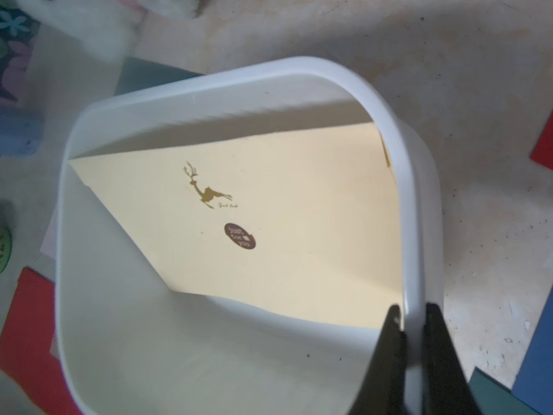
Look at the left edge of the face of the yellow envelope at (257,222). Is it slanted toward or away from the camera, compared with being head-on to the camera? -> away
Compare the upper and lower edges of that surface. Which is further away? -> lower
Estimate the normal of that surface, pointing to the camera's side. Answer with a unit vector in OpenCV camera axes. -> [-0.58, 0.53, -0.63]
